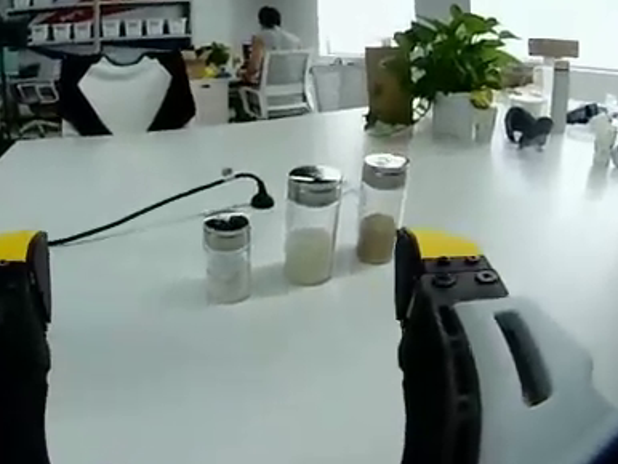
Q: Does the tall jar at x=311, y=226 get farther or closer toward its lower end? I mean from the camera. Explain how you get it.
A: Ends: lower x=305, y=285; upper x=314, y=165
Axis, upper to lower (right, down, forward): x=-0.05, y=0.87, z=0.49
Result: farther
